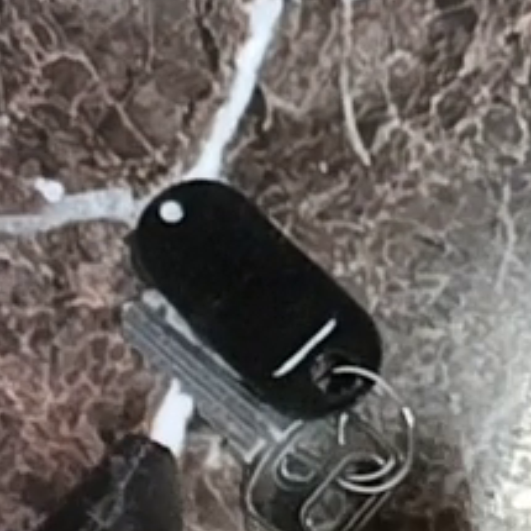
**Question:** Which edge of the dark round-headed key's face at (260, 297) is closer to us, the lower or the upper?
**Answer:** Lower.

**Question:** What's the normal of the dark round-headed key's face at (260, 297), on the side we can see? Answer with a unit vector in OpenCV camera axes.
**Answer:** [-0.04, -0.23, -0.97]

